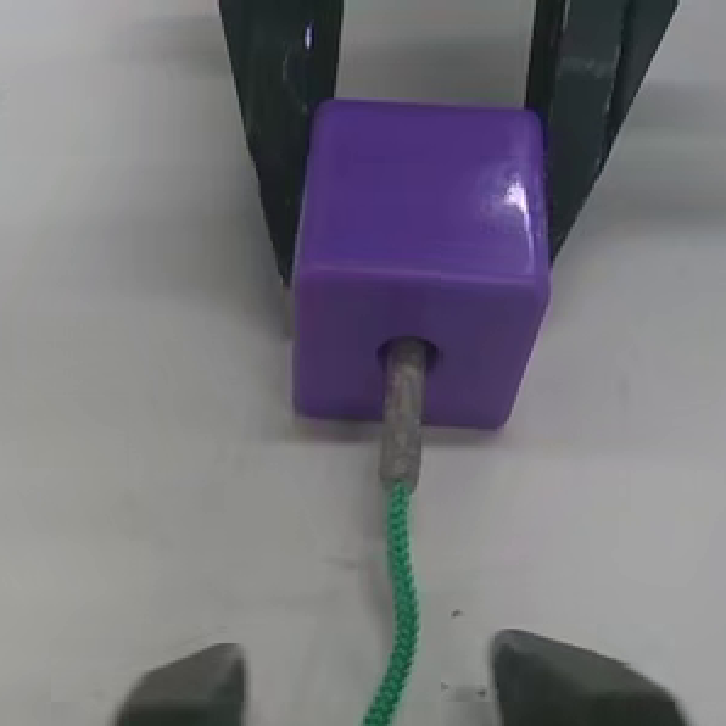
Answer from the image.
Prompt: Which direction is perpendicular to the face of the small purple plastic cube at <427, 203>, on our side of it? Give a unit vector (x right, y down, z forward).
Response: x=0.04, y=-0.61, z=-0.79

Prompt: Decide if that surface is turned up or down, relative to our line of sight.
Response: up

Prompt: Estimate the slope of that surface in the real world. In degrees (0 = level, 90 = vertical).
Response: 7°

